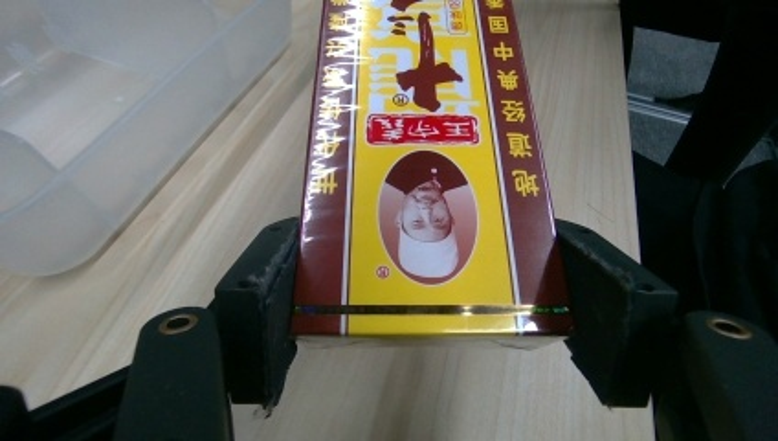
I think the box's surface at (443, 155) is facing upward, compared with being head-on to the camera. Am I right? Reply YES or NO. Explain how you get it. Normal (right, down, forward): x=0.03, y=-0.49, z=-0.87
Result: YES
